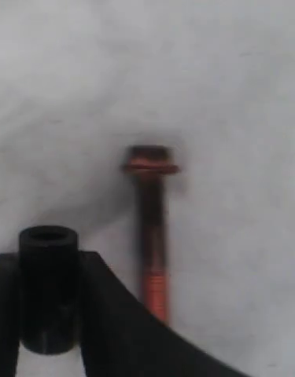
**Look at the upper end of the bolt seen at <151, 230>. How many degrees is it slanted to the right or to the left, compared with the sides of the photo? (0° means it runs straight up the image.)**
Left by 2 deg.

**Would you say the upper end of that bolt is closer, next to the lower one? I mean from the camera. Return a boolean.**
True

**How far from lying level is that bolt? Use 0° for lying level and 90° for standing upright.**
2 deg.

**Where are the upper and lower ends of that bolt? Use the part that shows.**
<148, 144> and <154, 322>

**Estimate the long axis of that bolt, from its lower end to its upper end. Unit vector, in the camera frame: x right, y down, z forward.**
(-0.03, -1.00, -0.08)

